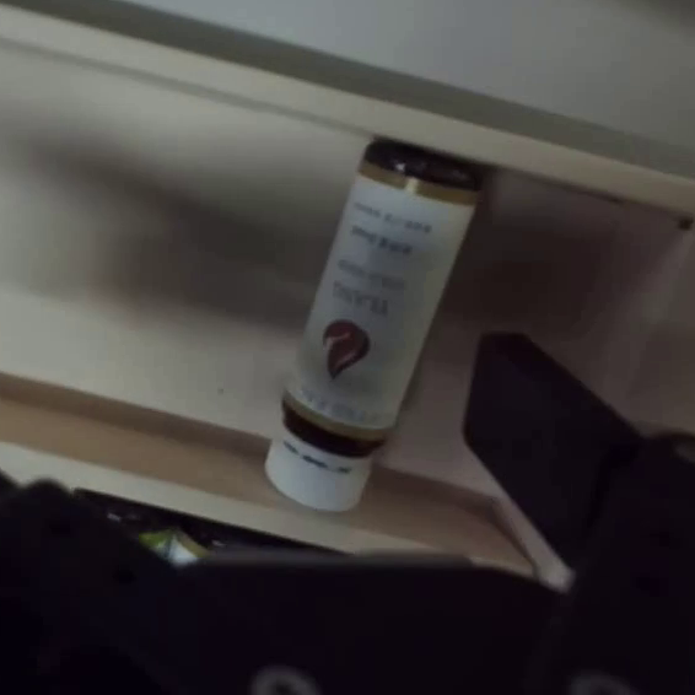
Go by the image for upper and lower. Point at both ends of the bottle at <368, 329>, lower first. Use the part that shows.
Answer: <311, 507> and <426, 149>
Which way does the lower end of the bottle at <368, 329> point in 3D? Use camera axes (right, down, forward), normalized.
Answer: (-0.29, 0.91, 0.29)
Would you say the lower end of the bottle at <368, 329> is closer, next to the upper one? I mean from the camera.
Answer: nope
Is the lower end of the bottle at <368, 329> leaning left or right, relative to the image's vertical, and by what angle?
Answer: 18° left
